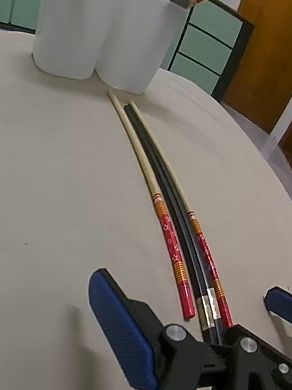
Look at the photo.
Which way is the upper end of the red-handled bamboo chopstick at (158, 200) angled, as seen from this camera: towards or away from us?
Away from us
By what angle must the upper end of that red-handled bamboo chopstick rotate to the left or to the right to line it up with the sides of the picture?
Turn it 19° to the right
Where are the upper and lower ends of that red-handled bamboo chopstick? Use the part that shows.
(108, 88) and (189, 319)
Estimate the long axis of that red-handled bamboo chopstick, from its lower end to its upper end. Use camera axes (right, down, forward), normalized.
[-0.26, -0.73, 0.62]
